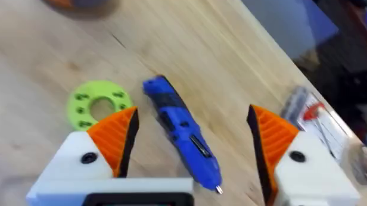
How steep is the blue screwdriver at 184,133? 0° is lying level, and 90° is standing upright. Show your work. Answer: Ends: upper 153,76; lower 218,195
Axis, lower to upper (right, down, forward): [-0.48, -0.86, 0.13]
Up: [0.42, -0.21, -0.89]
Result: 8 degrees
